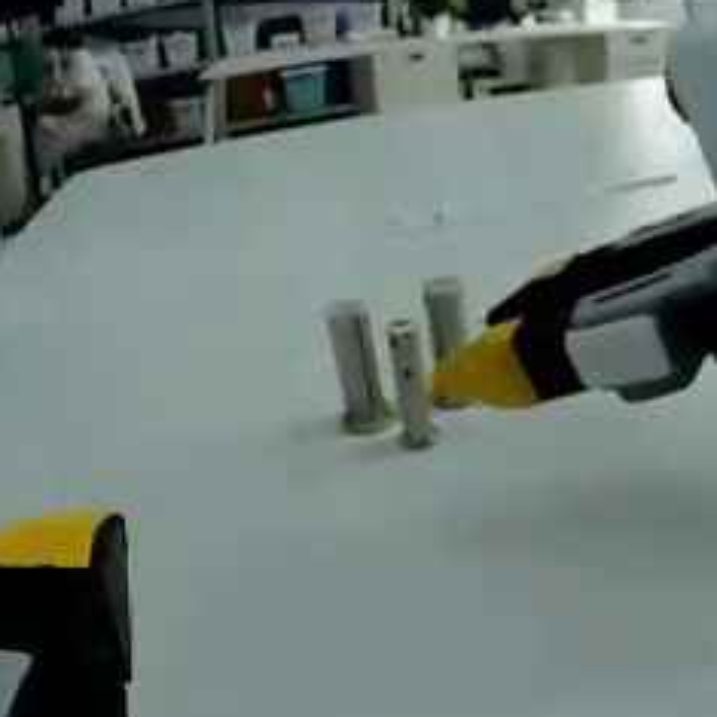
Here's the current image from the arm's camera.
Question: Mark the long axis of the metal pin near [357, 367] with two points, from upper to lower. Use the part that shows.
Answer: [344, 302] and [371, 432]

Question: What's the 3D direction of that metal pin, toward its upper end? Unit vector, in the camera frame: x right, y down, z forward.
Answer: [-0.17, -0.87, -0.47]

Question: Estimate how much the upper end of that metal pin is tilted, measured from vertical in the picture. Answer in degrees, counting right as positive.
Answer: -11

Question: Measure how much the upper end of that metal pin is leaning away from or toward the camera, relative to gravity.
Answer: 2° away

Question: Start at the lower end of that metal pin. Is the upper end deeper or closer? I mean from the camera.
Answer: closer

